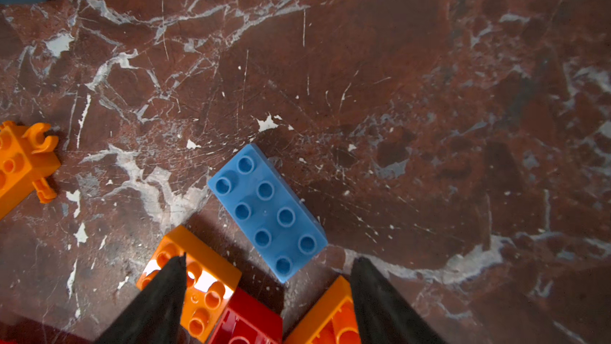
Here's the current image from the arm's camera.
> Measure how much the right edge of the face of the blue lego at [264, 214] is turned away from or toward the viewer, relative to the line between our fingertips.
5 degrees toward
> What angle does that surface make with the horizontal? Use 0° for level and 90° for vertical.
3 degrees
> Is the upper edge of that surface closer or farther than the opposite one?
closer
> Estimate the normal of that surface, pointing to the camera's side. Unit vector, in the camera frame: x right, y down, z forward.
x=0.08, y=0.08, z=-0.99
